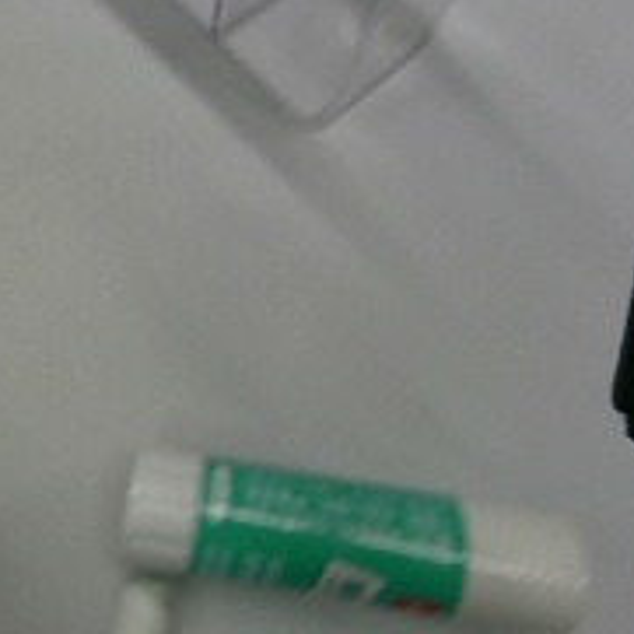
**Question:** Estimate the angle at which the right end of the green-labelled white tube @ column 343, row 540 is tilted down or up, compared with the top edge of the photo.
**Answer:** 9 deg down

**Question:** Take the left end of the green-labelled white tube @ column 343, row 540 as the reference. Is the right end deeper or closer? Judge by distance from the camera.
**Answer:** deeper

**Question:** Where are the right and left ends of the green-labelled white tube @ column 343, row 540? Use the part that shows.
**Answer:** column 587, row 576 and column 126, row 507

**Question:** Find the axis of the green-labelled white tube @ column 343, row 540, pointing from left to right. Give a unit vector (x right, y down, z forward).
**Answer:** [0.97, 0.14, 0.18]

